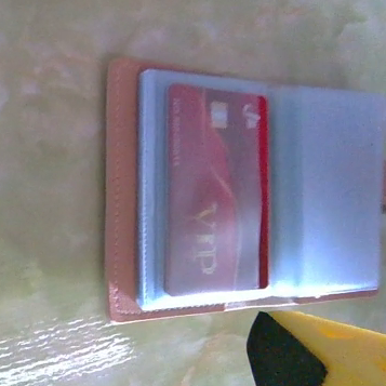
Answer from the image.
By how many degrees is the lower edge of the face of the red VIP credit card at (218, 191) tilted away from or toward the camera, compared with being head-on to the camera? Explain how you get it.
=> Normal (right, down, forward): x=0.63, y=0.00, z=-0.77
Result: Toward by 1°
